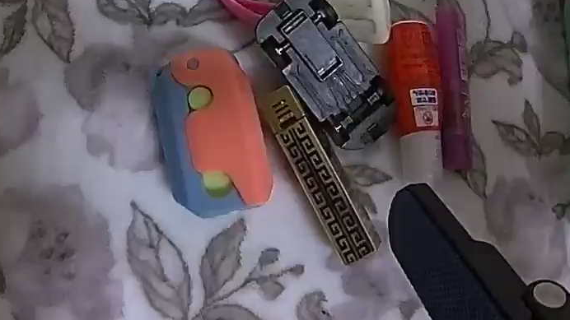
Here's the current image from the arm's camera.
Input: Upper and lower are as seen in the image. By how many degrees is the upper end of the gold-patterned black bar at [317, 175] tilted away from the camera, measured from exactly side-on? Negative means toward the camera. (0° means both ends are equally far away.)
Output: -10
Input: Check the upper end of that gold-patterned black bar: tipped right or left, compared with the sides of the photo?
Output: Left
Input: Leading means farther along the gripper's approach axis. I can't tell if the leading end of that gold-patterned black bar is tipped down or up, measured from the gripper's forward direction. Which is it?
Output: Up
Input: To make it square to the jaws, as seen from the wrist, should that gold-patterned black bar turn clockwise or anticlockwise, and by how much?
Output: Turn it clockwise by 32°
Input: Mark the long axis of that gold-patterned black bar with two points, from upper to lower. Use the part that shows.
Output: [270, 90] and [362, 259]
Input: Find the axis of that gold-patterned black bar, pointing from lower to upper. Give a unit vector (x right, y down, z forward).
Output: (-0.49, -0.87, -0.11)
